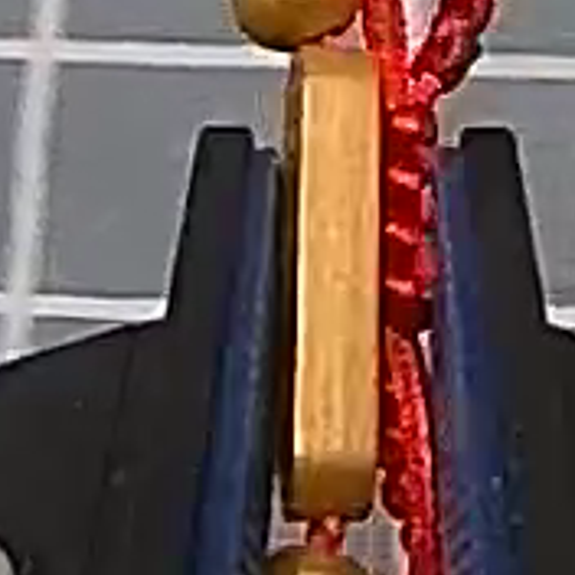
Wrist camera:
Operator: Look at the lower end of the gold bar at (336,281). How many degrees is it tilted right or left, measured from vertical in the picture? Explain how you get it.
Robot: Ends: lower (327,521); upper (345,40)
Result: left by 2 degrees
